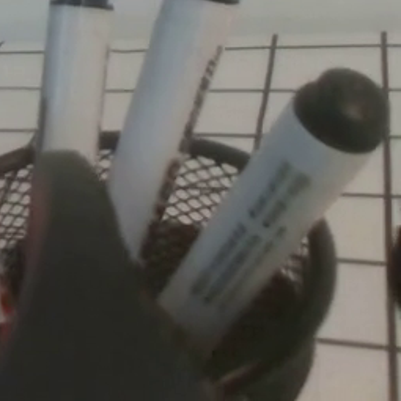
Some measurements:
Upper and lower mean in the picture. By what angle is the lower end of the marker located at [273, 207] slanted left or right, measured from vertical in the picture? 35° left
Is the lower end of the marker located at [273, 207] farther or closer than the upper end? farther
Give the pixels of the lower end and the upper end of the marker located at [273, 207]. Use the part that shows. [183, 336] and [366, 76]
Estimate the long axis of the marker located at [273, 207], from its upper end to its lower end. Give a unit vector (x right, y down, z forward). (-0.46, 0.72, 0.51)
